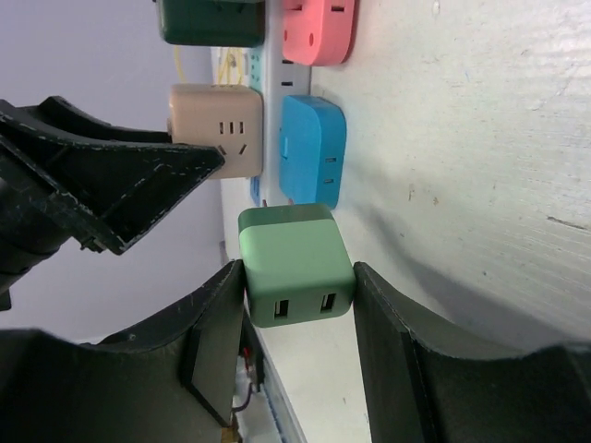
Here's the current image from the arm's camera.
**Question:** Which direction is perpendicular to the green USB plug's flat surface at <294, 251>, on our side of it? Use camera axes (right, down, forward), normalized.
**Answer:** [0.06, -0.71, -0.70]

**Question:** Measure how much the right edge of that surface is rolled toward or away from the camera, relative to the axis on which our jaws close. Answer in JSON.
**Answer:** {"direction": "away", "degrees": 5}

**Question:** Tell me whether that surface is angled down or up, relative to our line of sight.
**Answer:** up

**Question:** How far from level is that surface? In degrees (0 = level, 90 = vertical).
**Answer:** 85 degrees

